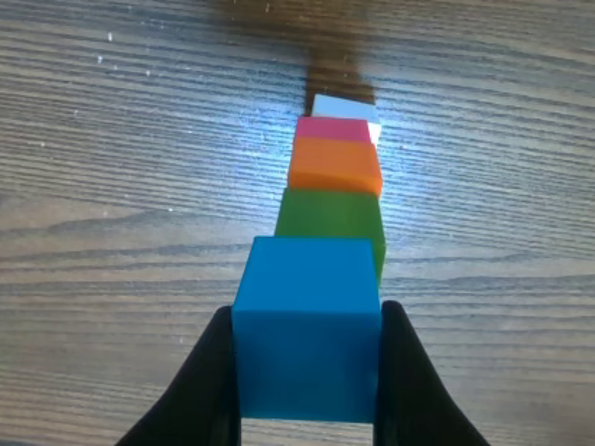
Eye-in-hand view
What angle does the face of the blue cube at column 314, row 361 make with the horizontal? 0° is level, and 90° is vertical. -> 11°
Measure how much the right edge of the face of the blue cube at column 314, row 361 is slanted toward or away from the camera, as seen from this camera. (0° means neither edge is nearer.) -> 2° toward
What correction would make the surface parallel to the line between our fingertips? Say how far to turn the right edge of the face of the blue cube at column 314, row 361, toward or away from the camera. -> turn it 3° away from the camera
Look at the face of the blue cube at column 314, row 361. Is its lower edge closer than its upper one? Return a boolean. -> false
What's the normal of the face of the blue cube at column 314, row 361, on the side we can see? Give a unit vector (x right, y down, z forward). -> [-0.06, 0.32, -0.95]
